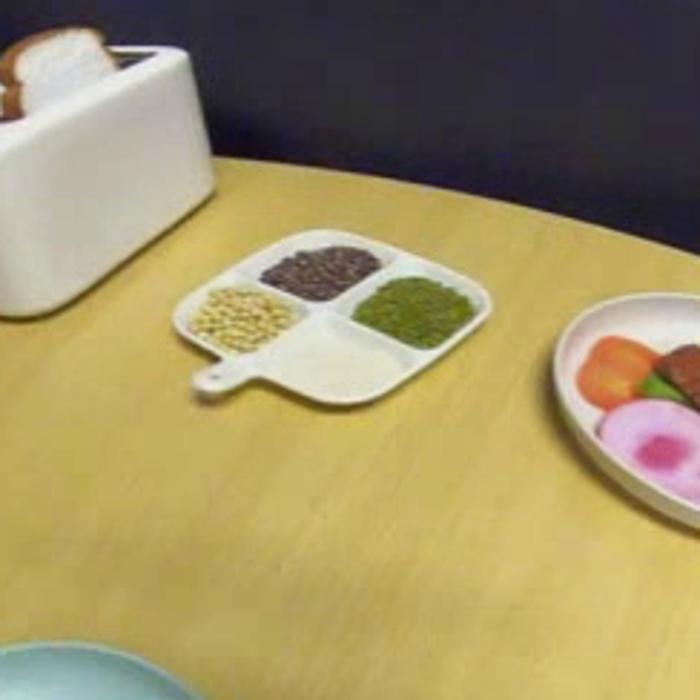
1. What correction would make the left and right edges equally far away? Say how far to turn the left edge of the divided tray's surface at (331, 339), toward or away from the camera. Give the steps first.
Normal (right, down, forward): x=-0.02, y=-0.74, z=-0.67
Result: turn it toward the camera by 3°
